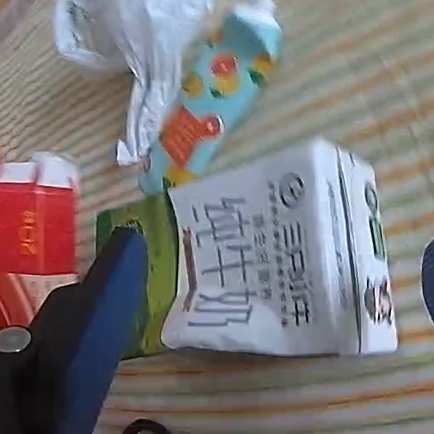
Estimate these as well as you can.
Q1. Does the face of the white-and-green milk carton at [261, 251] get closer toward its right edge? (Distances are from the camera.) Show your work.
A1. Normal (right, down, forward): [-0.69, -0.05, -0.72]
Result: yep

